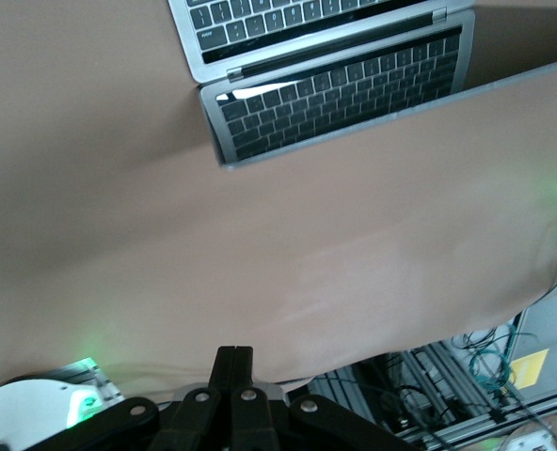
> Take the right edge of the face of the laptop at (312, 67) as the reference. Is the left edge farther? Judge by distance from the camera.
no
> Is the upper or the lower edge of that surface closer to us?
the upper edge
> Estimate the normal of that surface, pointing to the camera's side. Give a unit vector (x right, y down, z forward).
(0.26, 0.52, -0.81)
